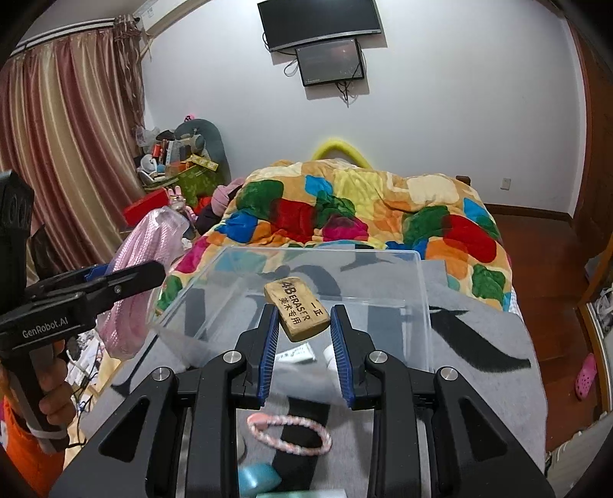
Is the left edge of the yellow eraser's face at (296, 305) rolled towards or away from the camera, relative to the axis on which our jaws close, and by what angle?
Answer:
1 degree towards the camera.
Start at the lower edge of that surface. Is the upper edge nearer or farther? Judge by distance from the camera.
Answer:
Farther.
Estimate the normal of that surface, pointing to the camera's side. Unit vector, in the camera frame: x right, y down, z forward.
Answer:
x=0.04, y=-0.77, z=-0.63
